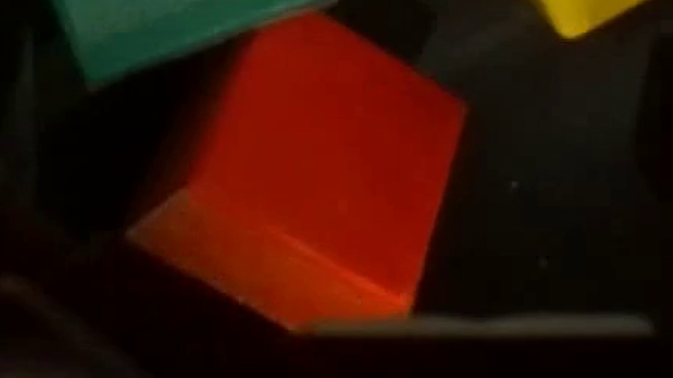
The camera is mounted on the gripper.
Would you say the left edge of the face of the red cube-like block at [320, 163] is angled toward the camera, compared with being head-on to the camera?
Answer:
yep
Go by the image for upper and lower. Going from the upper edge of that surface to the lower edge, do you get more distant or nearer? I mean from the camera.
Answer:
nearer
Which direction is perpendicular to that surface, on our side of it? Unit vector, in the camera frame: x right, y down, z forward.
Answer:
x=0.50, y=-0.31, z=-0.81
